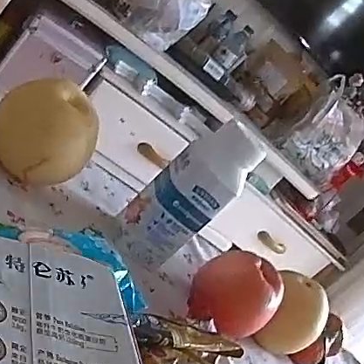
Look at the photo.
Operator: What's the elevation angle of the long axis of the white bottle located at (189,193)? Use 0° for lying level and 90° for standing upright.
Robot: 84 deg
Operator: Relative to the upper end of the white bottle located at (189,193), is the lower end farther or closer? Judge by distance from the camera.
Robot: farther
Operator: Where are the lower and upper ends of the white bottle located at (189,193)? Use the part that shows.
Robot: (126,257) and (252,128)
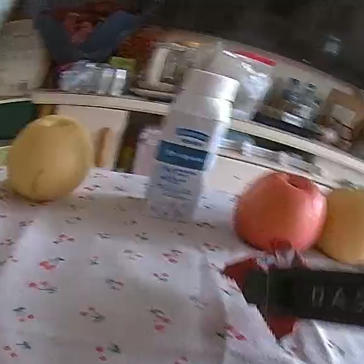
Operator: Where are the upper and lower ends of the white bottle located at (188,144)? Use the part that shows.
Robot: (213,72) and (165,218)
